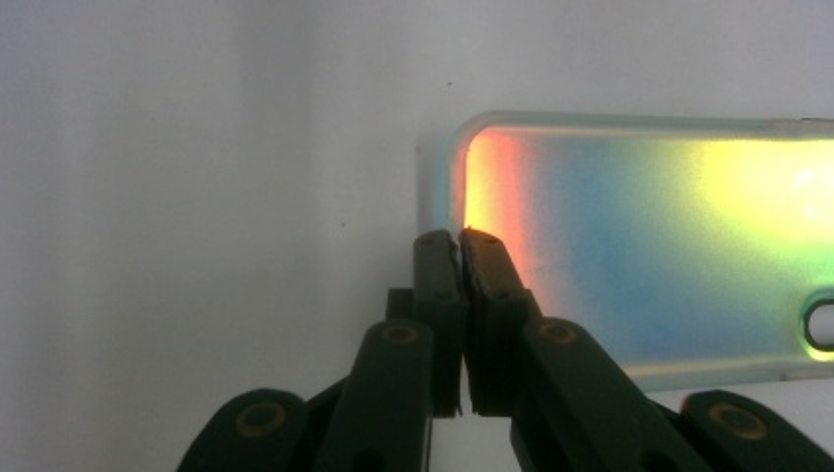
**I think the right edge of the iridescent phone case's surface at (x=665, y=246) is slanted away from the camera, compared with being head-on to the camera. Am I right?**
Yep.

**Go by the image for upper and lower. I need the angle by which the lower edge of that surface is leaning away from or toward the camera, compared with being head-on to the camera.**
Away by 4°.

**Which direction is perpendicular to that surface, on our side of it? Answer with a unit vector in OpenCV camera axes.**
x=0.12, y=0.03, z=-0.99

